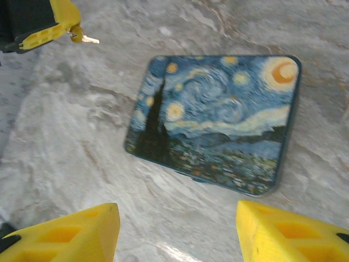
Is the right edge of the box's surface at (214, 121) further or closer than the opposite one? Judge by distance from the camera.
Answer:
Closer
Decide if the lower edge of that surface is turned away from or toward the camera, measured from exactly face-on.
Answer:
Toward the camera
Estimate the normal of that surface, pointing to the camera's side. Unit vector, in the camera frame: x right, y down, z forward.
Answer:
[-0.49, -0.22, -0.84]
